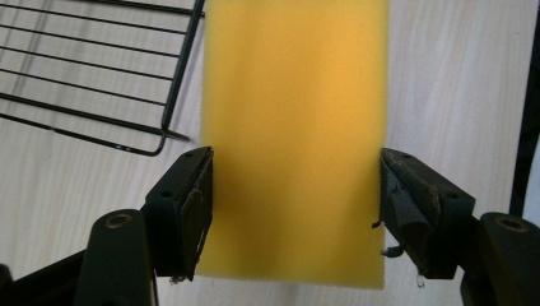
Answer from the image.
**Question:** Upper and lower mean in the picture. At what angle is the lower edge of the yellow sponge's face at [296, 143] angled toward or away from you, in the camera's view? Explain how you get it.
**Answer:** Normal (right, down, forward): (-0.07, -0.06, -1.00)
Result: 5 degrees toward

